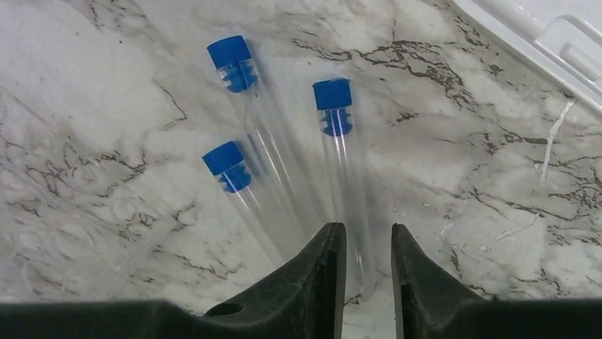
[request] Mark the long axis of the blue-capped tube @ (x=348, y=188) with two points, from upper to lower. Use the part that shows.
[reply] (x=328, y=80) and (x=368, y=296)
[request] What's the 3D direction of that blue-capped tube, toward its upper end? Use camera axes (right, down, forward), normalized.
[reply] [-0.20, -0.94, -0.26]
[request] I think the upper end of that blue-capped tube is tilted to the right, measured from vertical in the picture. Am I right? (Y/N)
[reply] N
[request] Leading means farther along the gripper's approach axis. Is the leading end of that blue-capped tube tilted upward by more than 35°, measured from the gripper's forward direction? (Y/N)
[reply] Y
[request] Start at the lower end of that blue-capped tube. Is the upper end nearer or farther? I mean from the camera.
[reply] nearer
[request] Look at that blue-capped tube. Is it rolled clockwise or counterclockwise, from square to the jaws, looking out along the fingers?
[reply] counterclockwise
